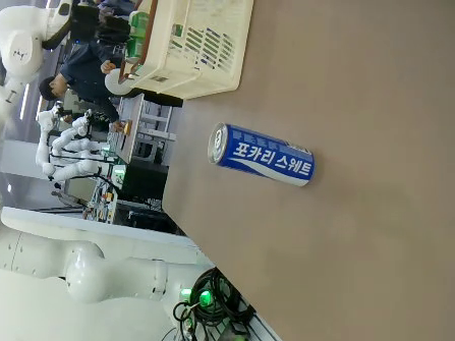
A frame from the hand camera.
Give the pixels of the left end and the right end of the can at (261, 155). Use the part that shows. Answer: (209, 140) and (313, 173)
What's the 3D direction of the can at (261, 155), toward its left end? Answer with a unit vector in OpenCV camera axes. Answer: (-0.90, -0.24, -0.37)
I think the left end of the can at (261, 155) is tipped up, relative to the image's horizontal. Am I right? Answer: yes
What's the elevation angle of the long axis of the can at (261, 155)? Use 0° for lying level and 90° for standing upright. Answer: 87 deg
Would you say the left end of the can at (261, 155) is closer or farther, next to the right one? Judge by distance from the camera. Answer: closer
